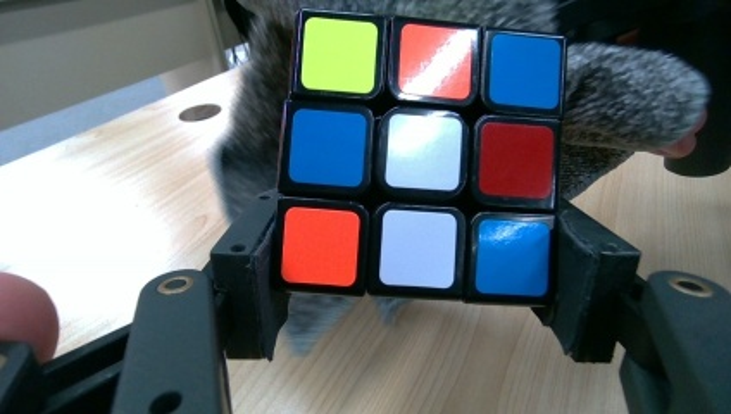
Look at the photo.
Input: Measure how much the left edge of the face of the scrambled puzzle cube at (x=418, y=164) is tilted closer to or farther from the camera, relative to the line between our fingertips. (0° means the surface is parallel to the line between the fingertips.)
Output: farther from the camera by 1 deg
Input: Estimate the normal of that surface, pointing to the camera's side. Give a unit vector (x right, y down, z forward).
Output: (-0.02, -0.05, -1.00)
